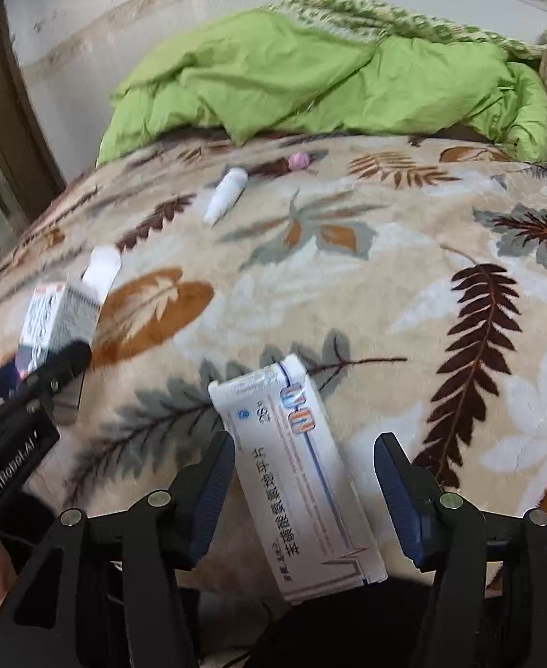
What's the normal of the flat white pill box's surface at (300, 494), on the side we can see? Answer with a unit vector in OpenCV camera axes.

(-0.16, -0.44, -0.88)

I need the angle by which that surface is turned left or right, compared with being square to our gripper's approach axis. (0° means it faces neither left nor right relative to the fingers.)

Left by 6°.

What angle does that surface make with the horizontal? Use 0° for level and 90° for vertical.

14°.

